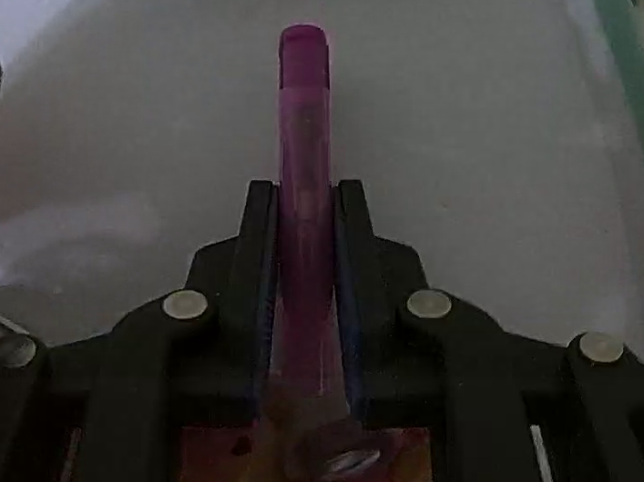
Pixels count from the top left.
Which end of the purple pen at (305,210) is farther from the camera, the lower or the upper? The upper end.
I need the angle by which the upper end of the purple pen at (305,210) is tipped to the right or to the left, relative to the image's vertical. 0°.
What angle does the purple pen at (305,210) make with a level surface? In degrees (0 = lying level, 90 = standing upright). 2°.
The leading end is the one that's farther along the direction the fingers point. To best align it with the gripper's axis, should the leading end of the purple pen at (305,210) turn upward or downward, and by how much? Turn it 50° downward.
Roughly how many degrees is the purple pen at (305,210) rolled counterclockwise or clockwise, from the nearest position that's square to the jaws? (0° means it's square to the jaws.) 0°.
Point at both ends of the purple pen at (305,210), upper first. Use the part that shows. (304,24) and (306,394)
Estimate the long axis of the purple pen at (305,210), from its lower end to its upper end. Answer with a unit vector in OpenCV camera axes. [-0.01, -0.99, 0.11]
